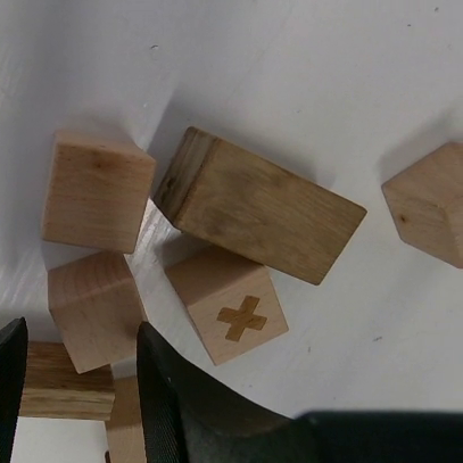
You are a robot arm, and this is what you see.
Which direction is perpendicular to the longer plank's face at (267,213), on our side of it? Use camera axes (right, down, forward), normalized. (0.36, 0.32, -0.88)
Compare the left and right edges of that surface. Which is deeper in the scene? the right edge
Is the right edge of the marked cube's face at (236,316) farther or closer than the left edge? farther
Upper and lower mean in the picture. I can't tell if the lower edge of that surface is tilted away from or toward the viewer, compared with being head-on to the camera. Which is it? away from the viewer
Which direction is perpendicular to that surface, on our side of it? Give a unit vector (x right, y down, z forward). (0.37, 0.34, -0.87)
